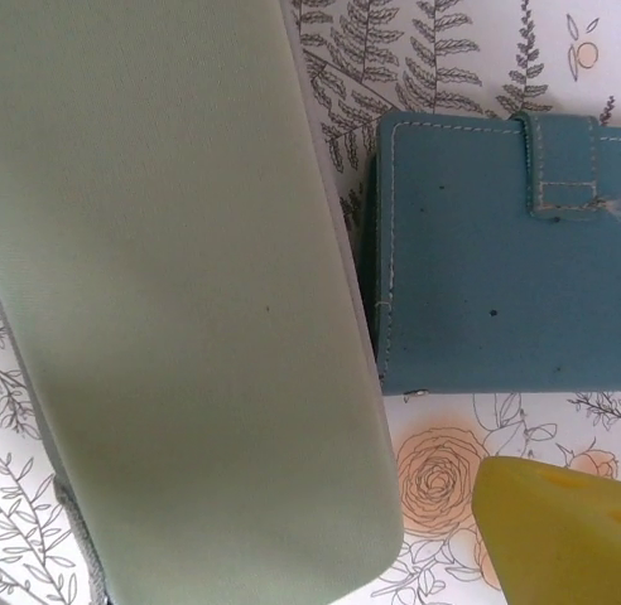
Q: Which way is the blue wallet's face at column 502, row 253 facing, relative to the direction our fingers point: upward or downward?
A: up
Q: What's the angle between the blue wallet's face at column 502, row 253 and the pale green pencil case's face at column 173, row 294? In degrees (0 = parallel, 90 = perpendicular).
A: 2°
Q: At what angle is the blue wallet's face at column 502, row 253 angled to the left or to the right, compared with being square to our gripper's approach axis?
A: right by 9°
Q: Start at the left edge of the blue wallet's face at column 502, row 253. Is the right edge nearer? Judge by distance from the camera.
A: no
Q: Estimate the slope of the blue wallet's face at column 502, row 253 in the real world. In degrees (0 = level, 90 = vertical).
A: 1°
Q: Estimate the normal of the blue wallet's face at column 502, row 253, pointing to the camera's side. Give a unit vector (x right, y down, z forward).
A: x=0.31, y=0.09, z=-0.95
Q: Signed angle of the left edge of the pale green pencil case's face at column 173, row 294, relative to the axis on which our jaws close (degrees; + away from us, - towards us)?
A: -8
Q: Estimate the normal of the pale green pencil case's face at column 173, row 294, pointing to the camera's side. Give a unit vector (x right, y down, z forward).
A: x=0.30, y=0.13, z=-0.94
